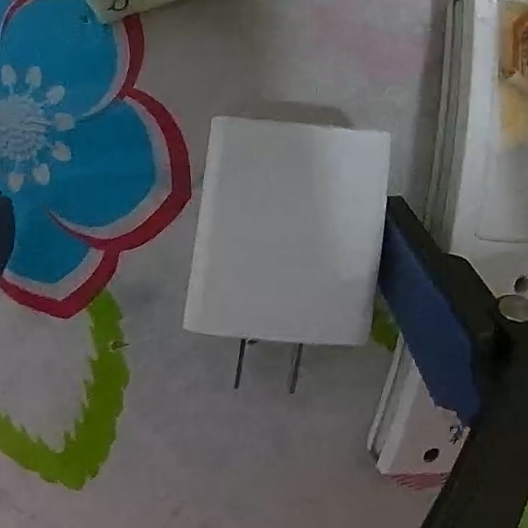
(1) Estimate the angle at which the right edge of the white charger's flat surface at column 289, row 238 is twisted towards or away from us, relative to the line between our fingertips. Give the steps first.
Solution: Normal (right, down, forward): x=0.07, y=0.13, z=-0.99
Line between the fingertips: x=0.99, y=-0.03, z=0.16
Result: 6° towards
